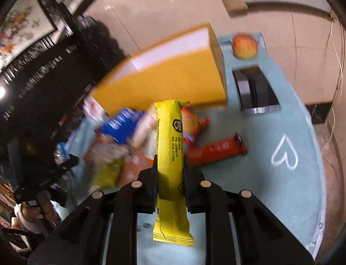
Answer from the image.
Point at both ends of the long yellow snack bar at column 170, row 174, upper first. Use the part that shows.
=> column 169, row 99 and column 173, row 247
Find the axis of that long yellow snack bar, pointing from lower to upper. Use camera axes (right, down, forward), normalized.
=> [-0.03, -0.96, 0.27]
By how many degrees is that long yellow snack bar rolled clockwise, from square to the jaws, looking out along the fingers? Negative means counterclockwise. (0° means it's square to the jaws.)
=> -2
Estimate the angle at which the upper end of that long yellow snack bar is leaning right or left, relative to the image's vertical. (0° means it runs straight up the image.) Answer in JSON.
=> {"direction": "left", "degrees": 2}
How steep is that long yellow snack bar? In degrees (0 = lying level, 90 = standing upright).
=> 23°.
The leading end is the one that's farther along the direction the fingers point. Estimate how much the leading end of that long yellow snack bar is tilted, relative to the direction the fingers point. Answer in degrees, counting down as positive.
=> -56
